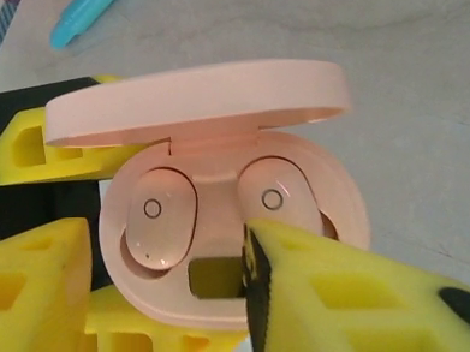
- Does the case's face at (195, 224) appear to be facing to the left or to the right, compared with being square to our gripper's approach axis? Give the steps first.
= Normal (right, down, forward): (-0.17, 0.04, -0.98)
Fingers: (-0.13, -0.63, 0.76)
Result: left
